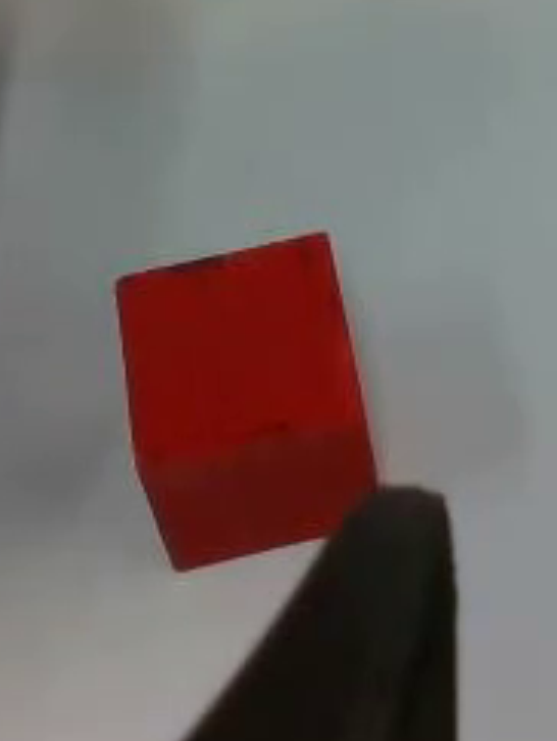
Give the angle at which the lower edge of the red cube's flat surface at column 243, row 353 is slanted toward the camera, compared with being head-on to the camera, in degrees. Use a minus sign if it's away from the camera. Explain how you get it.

Normal (right, down, forward): (-0.13, -0.49, -0.86)
Result: 30

